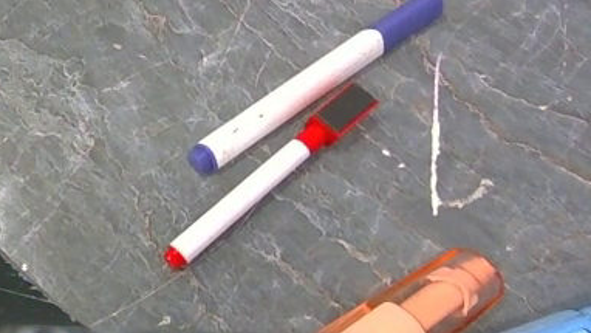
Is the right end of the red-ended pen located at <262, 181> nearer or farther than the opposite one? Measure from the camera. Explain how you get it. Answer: Ends: right <366, 92>; left <167, 262>
Axis, left to right (right, down, forward): [0.67, -0.65, 0.37]
Result: farther
